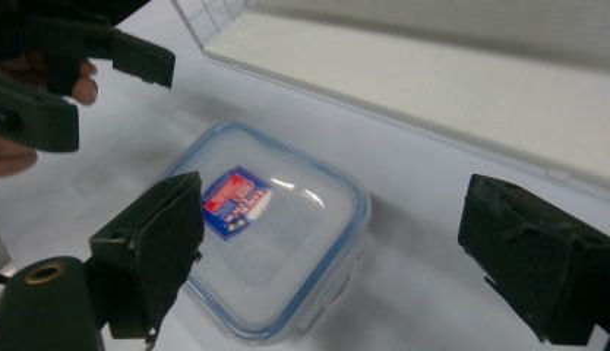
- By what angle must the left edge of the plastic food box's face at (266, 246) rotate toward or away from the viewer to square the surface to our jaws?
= Turn it 14° toward the viewer
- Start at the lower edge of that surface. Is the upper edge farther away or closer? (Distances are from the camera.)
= Farther away
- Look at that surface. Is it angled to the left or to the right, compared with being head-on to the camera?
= Left
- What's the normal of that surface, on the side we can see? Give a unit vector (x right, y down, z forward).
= (-0.22, -0.55, -0.81)
